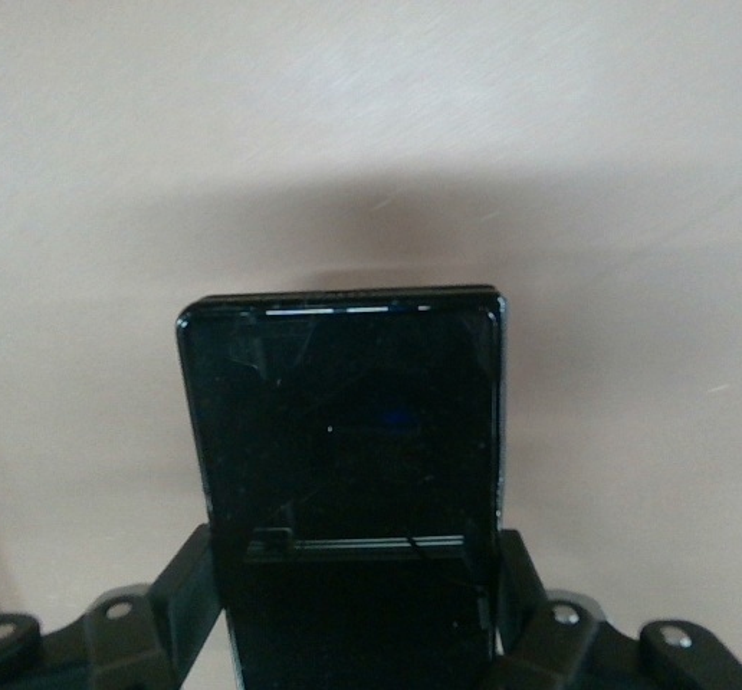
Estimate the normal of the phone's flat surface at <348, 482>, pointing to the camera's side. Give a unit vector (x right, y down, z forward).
(-0.08, 0.25, -0.97)
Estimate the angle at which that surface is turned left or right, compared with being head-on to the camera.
7 deg left.
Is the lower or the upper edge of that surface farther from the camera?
Lower.
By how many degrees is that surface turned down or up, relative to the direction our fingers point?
8 deg down.
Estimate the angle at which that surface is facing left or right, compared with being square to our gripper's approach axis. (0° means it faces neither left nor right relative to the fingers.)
2 deg left.
